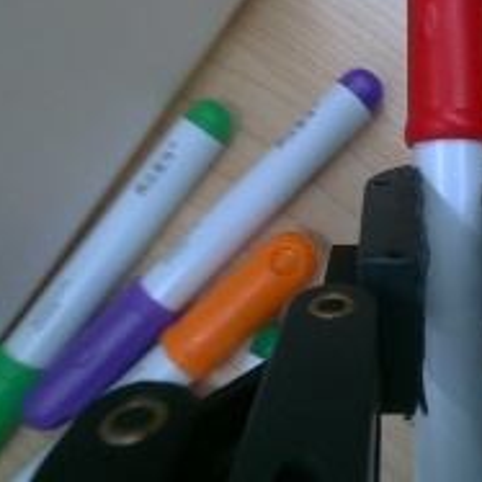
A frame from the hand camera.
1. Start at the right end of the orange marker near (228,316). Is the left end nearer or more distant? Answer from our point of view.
more distant
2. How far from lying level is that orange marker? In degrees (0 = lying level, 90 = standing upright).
0 degrees
